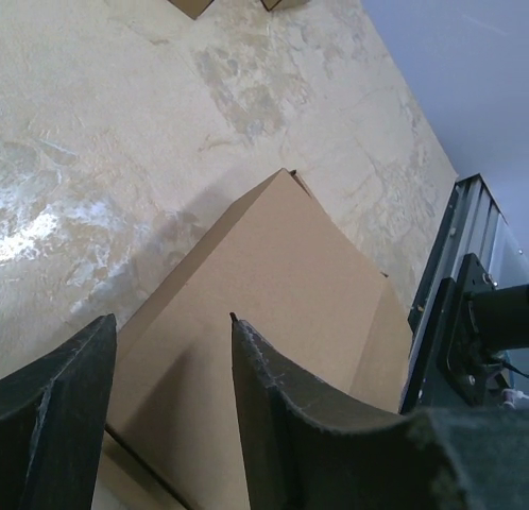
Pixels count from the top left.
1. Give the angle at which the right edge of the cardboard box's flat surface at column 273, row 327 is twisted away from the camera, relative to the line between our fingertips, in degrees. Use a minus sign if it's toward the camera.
31
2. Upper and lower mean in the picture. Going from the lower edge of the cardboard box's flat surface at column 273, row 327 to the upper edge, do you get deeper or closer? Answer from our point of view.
Deeper.
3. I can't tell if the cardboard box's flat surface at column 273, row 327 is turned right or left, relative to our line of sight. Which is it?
Right.
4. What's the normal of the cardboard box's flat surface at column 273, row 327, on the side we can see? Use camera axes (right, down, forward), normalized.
[0.64, -0.36, -0.68]
